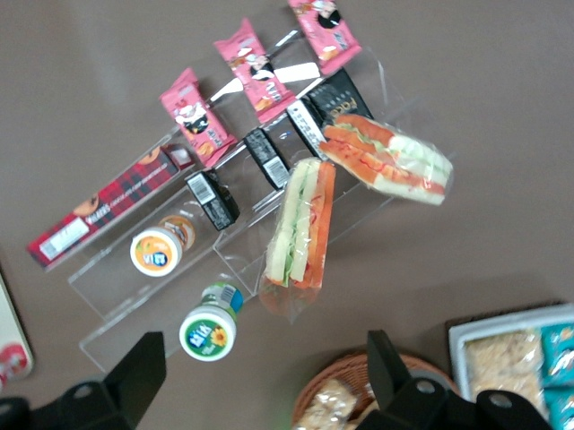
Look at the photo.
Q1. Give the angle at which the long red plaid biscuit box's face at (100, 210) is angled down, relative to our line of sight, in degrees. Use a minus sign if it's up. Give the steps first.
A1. Normal (right, down, forward): [-0.02, 0.24, -0.97]
Result: 15

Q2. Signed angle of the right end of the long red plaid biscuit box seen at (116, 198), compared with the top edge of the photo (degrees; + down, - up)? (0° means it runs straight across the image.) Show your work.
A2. Ends: right (185, 147); left (35, 258)
Result: -37

